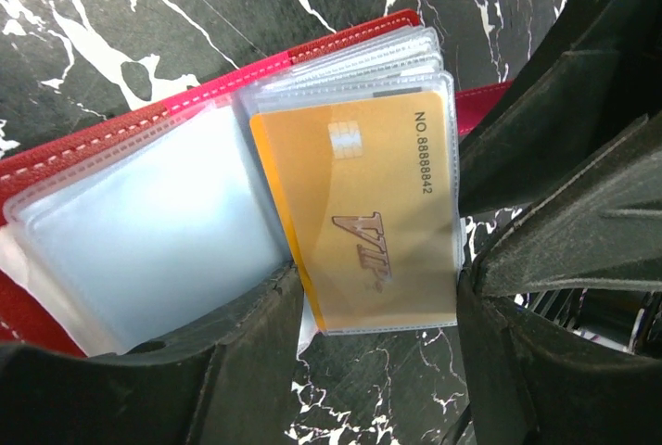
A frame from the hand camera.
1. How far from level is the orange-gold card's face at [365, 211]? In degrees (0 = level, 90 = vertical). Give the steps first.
Normal (right, down, forward): (-0.16, 0.51, -0.85)
Up: (0.62, 0.24, -0.75)
Result: 49°.
